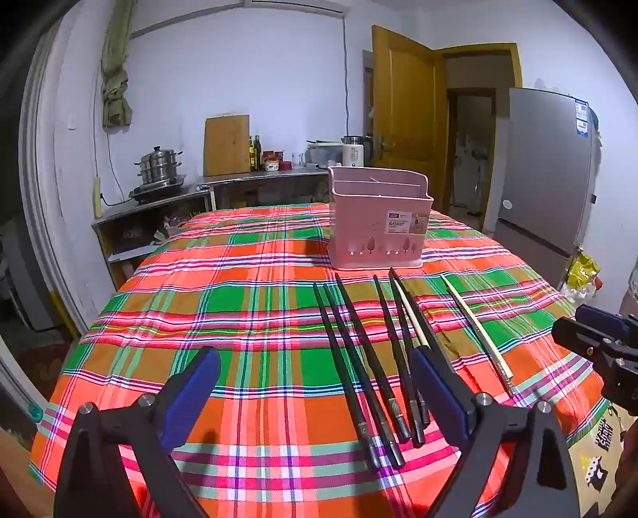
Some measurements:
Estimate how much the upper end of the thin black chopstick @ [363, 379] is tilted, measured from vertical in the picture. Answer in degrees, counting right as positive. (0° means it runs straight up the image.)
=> -22
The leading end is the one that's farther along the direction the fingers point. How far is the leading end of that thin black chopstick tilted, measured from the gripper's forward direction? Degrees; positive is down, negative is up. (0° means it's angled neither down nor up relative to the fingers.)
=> -15
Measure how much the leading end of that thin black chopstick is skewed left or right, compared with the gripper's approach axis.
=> 11 degrees left
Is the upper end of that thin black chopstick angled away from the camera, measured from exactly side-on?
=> Yes
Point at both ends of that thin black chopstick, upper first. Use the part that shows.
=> [325, 287] and [400, 468]
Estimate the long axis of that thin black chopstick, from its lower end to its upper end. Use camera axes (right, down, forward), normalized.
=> x=-0.20, y=-0.43, z=0.88
